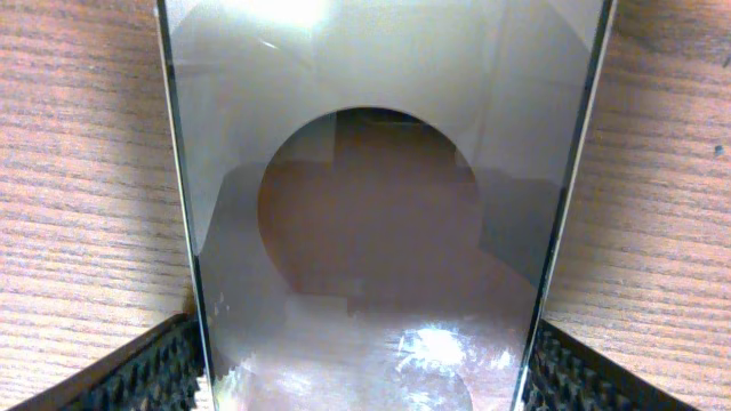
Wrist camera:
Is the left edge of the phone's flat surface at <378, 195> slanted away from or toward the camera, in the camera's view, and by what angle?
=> 0°.
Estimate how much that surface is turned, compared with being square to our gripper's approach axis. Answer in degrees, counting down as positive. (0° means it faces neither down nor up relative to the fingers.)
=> -5
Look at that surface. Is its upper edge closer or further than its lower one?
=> Closer.
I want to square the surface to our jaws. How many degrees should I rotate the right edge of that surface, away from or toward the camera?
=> Turn it 1° away from the camera.
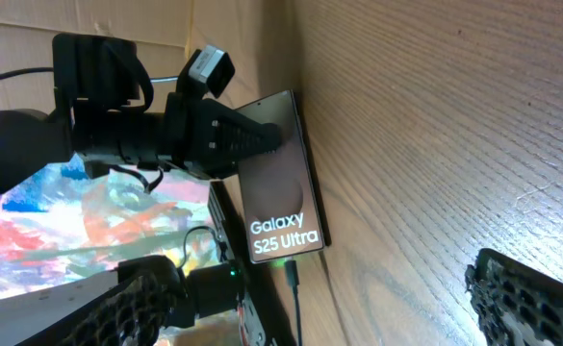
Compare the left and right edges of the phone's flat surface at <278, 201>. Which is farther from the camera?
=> Left.
